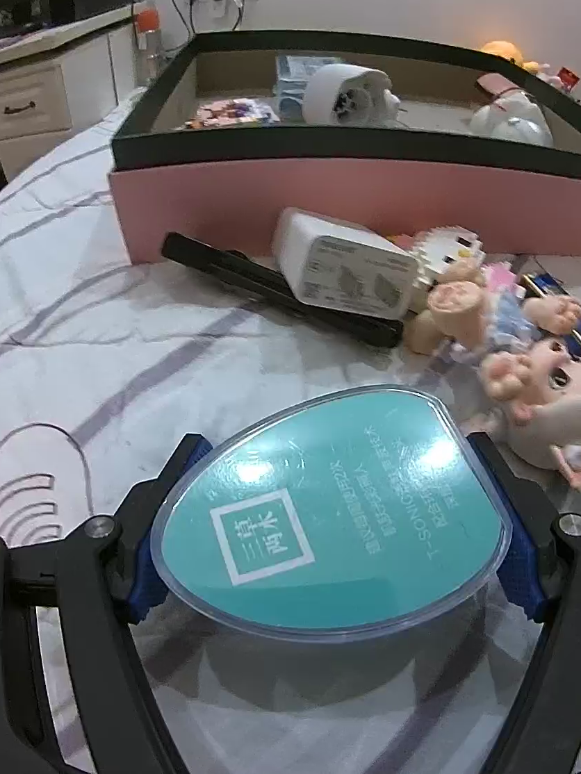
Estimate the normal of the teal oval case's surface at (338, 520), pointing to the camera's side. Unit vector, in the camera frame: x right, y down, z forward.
(-0.01, -0.60, -0.80)
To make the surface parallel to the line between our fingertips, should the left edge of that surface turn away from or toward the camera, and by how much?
turn it away from the camera by 3 degrees
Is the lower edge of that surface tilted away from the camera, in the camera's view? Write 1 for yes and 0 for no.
0
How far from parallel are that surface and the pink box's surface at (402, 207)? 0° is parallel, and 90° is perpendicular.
88 degrees
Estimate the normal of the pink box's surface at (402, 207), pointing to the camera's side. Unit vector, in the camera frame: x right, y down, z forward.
(0.08, 0.82, -0.57)
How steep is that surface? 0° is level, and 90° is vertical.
88 degrees
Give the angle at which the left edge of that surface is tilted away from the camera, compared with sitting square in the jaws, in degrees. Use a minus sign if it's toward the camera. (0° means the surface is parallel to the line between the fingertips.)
-8
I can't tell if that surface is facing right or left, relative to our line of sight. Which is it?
right
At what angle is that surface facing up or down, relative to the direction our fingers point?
down by 32 degrees
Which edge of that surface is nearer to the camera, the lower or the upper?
upper
